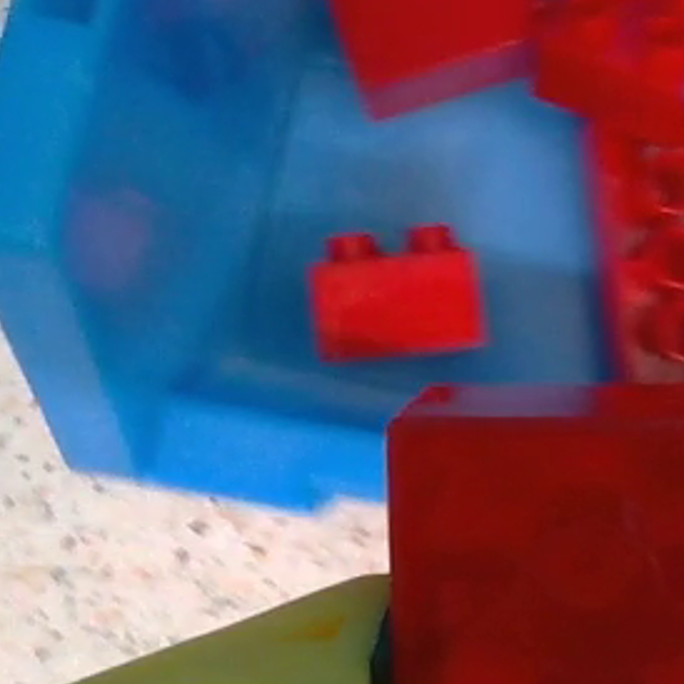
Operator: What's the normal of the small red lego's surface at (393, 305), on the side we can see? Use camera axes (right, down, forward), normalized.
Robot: (-0.09, -0.01, -1.00)
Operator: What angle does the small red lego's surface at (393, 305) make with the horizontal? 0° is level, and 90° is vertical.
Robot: 2 degrees
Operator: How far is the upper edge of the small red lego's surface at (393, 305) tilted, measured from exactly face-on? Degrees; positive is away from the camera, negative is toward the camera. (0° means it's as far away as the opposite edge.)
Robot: 3
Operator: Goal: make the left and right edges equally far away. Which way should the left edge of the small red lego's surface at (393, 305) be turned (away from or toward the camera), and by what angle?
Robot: turn it toward the camera by 2 degrees
